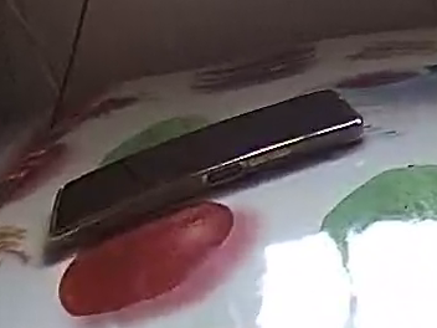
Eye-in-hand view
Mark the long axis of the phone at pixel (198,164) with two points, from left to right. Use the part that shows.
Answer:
(41,234) and (361,110)
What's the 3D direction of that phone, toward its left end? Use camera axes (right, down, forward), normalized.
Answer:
x=-0.95, y=0.30, z=-0.03
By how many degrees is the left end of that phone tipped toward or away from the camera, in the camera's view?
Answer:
0 degrees.
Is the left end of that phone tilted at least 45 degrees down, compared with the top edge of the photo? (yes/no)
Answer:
No.
